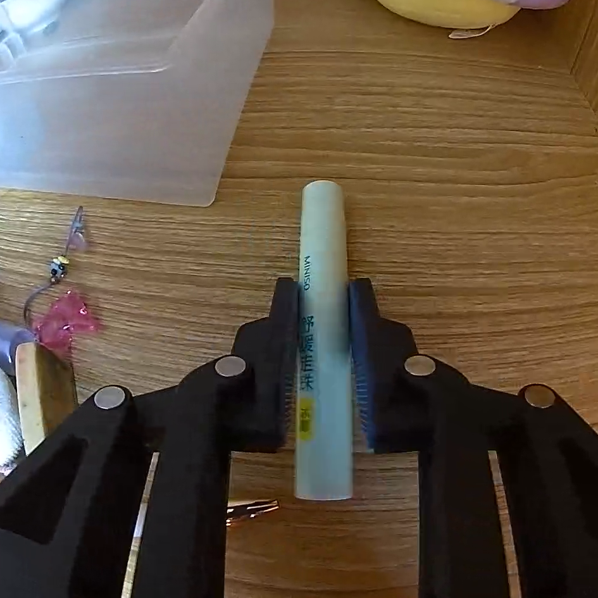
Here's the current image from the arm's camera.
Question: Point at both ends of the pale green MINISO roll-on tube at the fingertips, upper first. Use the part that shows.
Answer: (320, 181) and (326, 500)

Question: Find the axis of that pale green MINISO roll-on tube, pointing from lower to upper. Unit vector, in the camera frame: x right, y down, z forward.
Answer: x=0.01, y=-0.95, z=0.33

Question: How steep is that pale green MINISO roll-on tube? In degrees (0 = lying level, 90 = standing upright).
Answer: 3 degrees

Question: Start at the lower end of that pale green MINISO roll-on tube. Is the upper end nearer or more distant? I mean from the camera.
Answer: more distant

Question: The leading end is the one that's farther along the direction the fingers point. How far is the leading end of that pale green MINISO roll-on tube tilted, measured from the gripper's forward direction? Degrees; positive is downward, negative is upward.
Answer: -41

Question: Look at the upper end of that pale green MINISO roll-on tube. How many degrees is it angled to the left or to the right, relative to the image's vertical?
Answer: left by 1 degree

